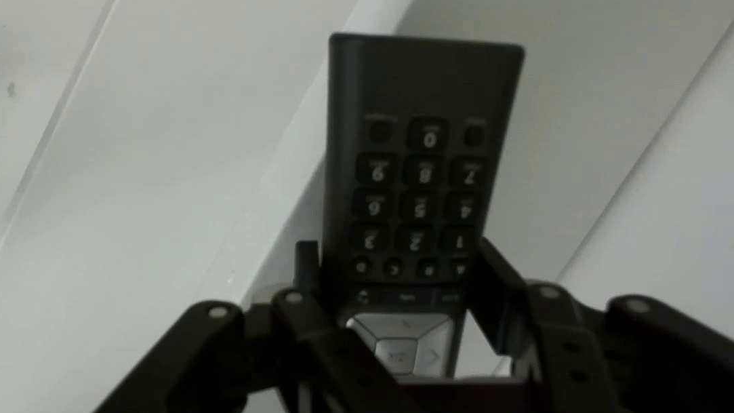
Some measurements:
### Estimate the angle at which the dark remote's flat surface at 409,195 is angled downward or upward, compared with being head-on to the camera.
Downward by 19°.

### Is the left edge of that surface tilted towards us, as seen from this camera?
Yes.

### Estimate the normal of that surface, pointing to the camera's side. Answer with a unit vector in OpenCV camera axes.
x=0.21, y=0.32, z=-0.92

